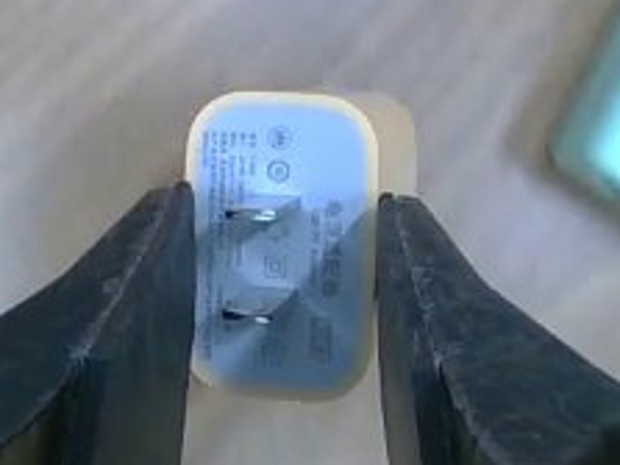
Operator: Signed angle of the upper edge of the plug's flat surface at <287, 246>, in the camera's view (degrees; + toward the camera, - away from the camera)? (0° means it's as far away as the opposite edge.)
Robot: 4
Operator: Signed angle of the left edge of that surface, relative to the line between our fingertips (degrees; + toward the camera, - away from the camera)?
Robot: -8
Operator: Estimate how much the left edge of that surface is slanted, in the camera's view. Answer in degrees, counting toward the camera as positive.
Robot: -11
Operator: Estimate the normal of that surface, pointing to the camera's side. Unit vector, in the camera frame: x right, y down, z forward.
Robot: (-0.17, 0.05, -0.98)
